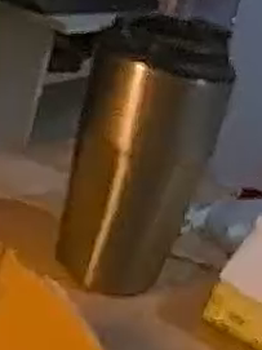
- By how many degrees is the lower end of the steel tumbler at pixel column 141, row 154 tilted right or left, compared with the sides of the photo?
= 17 deg left
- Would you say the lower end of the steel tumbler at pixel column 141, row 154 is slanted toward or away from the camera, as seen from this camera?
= away
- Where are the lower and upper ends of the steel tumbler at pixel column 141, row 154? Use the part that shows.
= column 95, row 292 and column 181, row 14
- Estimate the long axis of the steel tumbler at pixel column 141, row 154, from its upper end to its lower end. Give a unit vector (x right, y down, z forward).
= x=-0.29, y=0.88, z=0.39
